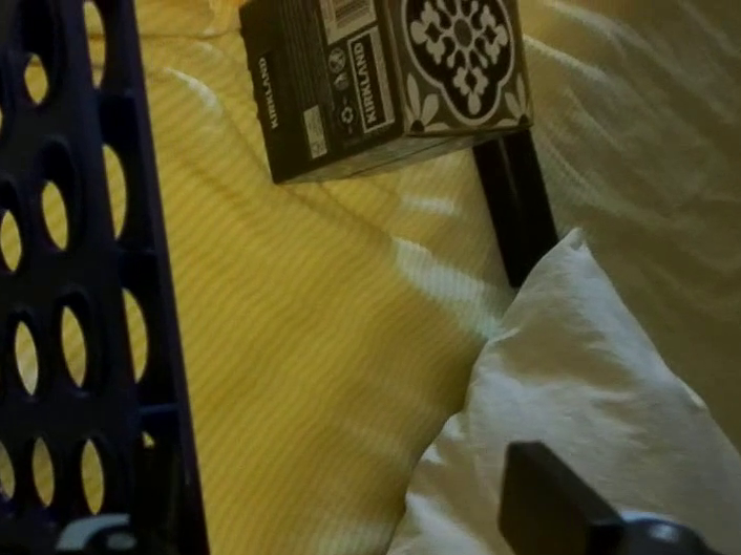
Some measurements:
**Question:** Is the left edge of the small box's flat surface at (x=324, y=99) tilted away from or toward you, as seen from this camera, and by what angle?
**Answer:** 40° away

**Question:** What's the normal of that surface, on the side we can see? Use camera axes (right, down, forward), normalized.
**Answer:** (-0.59, 0.17, -0.79)

